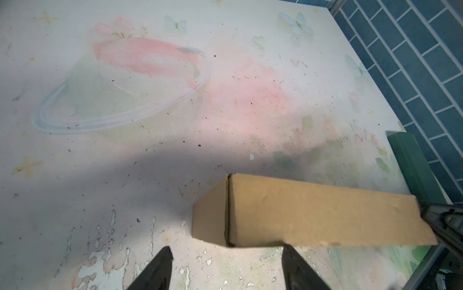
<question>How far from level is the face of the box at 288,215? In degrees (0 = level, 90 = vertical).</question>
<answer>5°</answer>
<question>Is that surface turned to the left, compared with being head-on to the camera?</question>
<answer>no</answer>
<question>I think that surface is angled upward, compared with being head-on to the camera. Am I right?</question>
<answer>yes</answer>
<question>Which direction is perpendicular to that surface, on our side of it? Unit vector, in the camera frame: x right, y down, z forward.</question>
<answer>[0.36, -0.46, -0.81]</answer>
